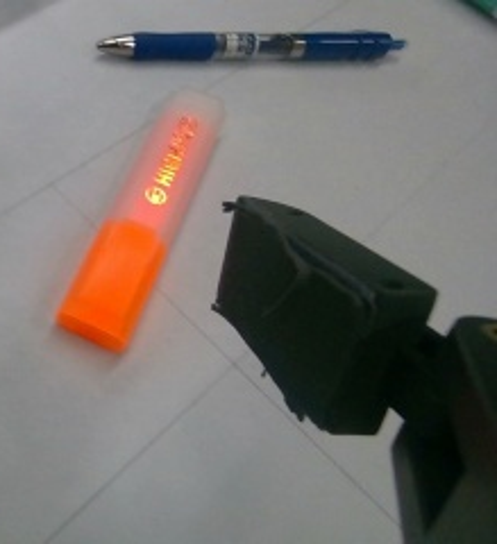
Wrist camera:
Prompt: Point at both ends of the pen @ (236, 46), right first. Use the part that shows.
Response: (403, 46) and (98, 46)

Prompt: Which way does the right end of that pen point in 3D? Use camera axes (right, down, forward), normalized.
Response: x=0.88, y=-0.03, z=0.48

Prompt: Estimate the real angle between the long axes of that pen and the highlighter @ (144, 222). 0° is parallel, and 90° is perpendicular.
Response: 59 deg

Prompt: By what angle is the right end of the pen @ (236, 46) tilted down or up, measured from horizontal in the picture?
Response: 0 deg

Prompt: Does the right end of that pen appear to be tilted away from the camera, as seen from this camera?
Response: yes

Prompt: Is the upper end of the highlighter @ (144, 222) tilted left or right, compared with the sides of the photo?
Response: right

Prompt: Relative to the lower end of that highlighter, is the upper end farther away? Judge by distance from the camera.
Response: yes

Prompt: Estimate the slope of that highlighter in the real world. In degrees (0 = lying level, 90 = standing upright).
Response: 0 deg

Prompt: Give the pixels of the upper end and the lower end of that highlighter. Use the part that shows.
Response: (207, 95) and (87, 338)

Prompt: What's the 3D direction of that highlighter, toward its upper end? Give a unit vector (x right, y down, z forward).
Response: x=0.24, y=-0.77, z=0.60

